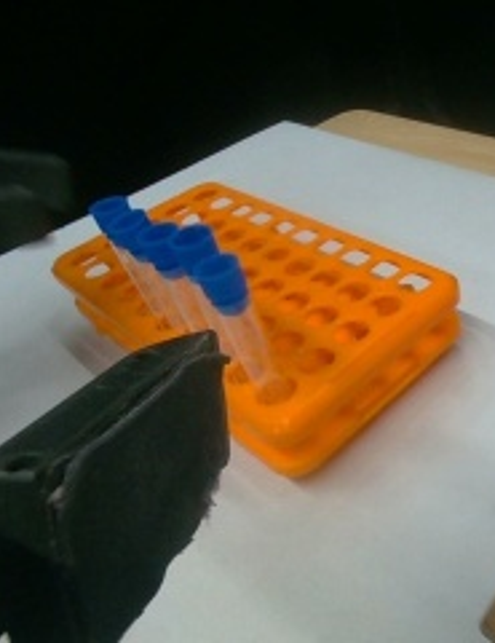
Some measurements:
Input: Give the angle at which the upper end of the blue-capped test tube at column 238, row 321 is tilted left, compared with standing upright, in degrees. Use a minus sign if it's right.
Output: -2
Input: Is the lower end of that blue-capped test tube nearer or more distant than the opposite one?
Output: More distant
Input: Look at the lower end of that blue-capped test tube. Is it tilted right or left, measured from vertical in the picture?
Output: Right
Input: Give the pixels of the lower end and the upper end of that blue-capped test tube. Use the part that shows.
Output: column 264, row 384 and column 211, row 256
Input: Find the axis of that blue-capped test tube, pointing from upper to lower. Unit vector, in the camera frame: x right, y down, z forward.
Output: x=0.25, y=0.67, z=0.70
